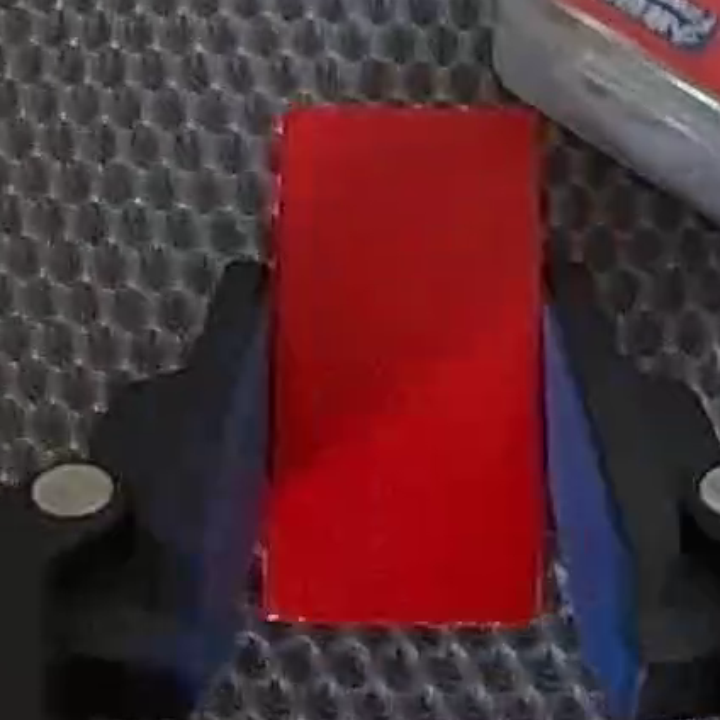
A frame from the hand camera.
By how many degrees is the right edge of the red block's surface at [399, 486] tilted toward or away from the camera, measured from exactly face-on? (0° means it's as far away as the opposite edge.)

3 degrees toward the camera

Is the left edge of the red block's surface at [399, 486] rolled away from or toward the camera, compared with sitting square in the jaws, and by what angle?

3 degrees away from the camera

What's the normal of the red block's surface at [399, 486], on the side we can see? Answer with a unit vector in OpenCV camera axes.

[-0.08, 0.00, -1.00]

